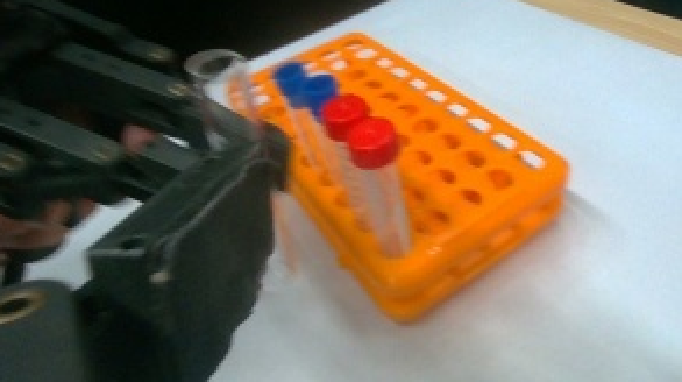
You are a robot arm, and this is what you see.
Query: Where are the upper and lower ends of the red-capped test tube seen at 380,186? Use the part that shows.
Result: 367,117 and 394,257
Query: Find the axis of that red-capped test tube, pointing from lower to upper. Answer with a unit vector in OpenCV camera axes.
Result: (-0.19, -0.66, -0.72)
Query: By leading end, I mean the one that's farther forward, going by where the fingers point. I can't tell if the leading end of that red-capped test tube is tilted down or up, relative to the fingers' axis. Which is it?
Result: Down.
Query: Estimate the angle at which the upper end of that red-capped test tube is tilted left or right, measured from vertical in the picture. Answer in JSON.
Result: {"direction": "left", "degrees": 11}
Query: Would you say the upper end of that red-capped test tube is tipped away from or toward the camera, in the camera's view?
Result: Toward.
